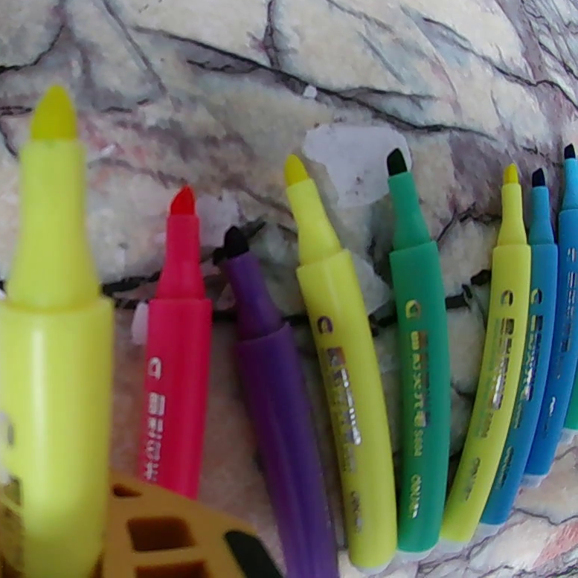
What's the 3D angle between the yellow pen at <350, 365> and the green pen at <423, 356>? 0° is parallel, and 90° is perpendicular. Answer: 10°
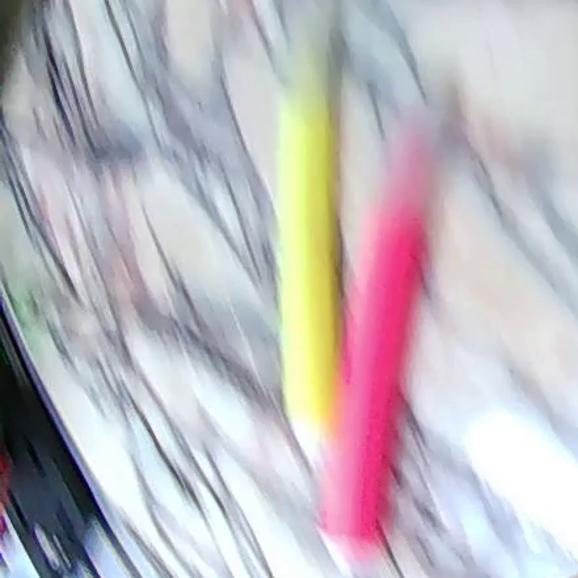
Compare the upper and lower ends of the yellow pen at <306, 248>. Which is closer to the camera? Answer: lower
